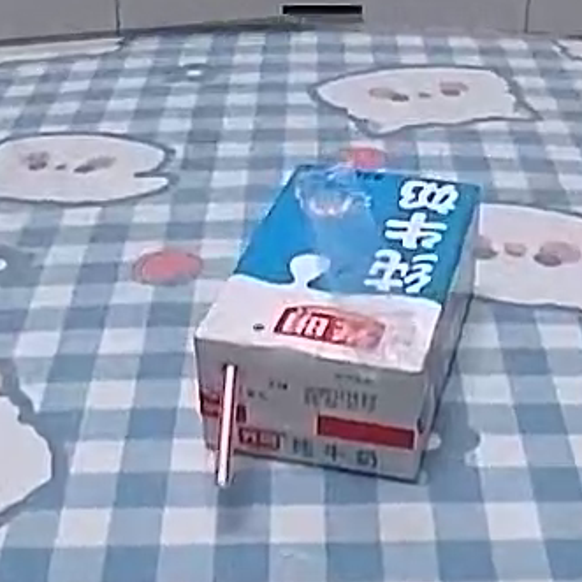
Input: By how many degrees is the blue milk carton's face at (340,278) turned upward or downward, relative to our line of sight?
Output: 57° up
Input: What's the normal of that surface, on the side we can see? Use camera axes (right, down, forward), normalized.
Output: [-0.04, -0.83, -0.56]
